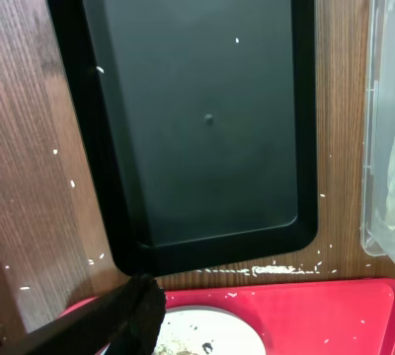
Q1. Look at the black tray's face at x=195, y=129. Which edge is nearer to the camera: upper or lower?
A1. upper

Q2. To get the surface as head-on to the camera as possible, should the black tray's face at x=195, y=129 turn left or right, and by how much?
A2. turn it right by 1 degree

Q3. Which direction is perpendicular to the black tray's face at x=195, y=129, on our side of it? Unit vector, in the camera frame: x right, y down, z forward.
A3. [-0.01, 0.30, -0.95]

